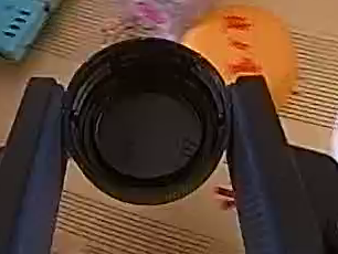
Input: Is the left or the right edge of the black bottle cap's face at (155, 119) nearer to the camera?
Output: right
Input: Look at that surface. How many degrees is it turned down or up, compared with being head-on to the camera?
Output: down by 1 deg
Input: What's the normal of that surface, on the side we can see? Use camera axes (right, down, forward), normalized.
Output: [-0.13, 0.03, -0.99]
